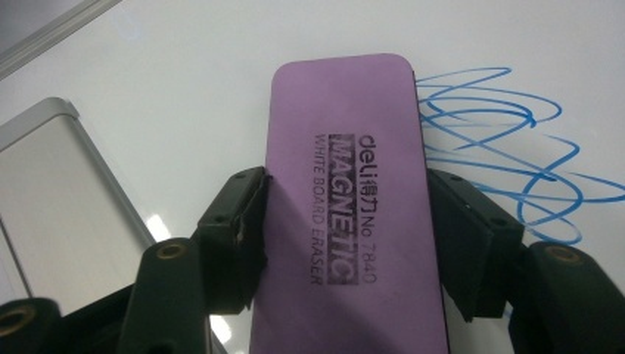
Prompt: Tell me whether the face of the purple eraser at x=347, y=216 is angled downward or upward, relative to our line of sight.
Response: up

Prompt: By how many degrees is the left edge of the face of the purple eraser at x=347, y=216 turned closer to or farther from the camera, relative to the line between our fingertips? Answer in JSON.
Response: {"direction": "farther", "degrees": 8}

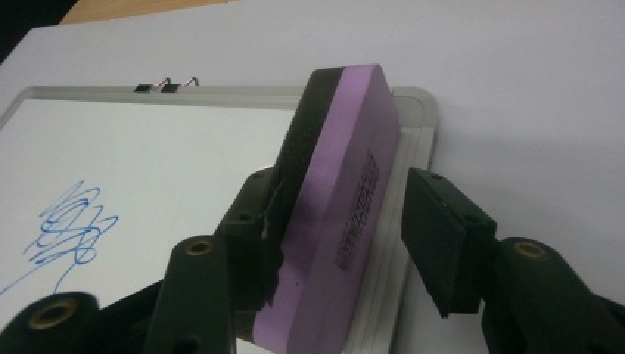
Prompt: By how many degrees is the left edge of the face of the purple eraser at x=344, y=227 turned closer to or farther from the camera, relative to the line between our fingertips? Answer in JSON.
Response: {"direction": "closer", "degrees": 57}

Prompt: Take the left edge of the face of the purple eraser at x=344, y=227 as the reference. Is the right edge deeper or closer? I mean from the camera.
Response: deeper

